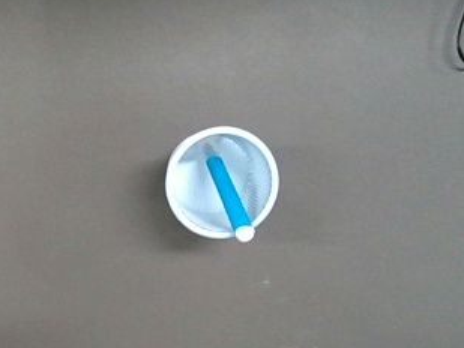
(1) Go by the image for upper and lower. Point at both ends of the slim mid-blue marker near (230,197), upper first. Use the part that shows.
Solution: (210,154) and (249,240)
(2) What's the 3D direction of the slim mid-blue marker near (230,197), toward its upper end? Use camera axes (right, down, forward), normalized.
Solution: (-0.29, -0.63, 0.72)
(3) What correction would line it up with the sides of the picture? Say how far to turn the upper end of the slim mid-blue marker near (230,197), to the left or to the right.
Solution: Turn it right by 24 degrees
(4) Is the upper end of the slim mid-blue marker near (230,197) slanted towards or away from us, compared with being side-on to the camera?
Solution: Away
